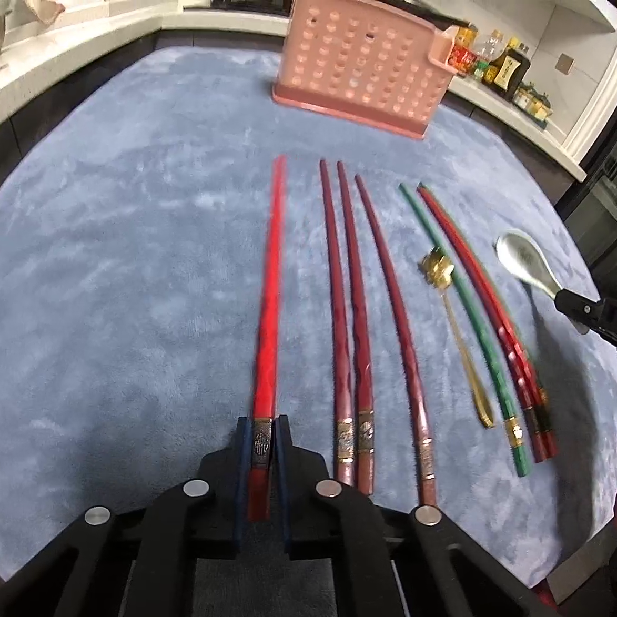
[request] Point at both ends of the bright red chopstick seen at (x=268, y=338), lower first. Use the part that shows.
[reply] (x=255, y=521) and (x=279, y=155)
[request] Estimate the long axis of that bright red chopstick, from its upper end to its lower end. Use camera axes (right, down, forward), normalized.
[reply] [0.01, 0.82, -0.58]
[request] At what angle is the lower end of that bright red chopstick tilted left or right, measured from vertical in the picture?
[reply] left by 4 degrees
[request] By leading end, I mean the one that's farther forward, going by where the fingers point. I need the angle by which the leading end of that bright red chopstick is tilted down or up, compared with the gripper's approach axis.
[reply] up by 45 degrees
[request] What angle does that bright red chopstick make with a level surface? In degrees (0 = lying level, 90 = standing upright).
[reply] 4 degrees
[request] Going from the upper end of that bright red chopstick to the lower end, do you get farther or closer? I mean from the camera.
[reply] closer
